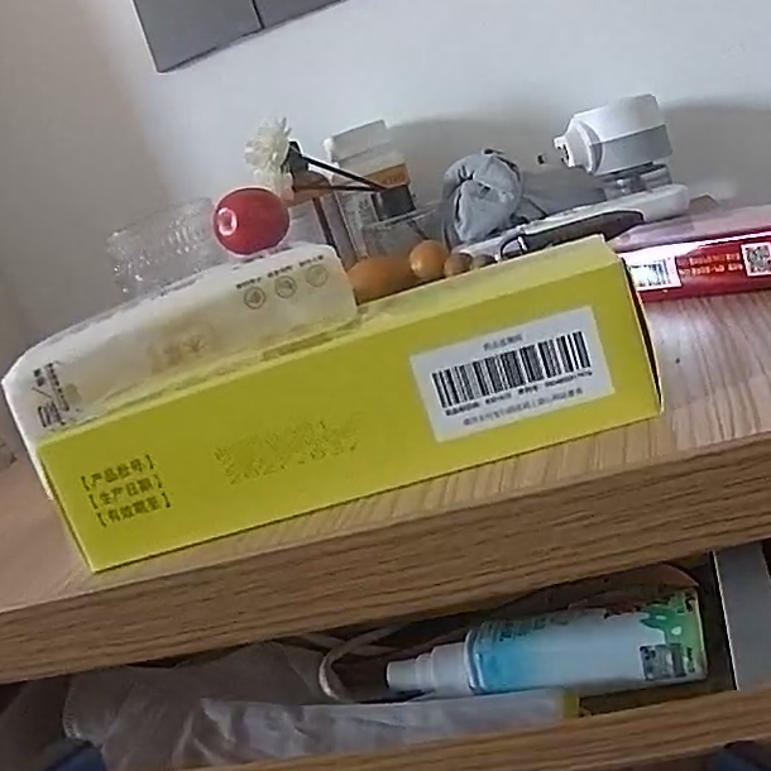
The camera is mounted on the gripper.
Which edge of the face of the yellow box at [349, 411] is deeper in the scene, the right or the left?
The left edge
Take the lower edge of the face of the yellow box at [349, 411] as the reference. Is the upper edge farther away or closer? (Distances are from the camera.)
Closer
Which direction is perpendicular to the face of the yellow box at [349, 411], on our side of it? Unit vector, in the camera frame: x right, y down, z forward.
[-0.13, 0.22, -0.97]
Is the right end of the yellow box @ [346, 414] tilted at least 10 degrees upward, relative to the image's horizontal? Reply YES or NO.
YES
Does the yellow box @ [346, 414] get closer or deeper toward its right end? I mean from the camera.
Closer
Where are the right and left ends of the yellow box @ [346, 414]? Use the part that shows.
[640, 317] and [55, 519]
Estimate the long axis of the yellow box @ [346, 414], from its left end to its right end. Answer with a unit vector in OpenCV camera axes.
[0.93, -0.32, -0.19]
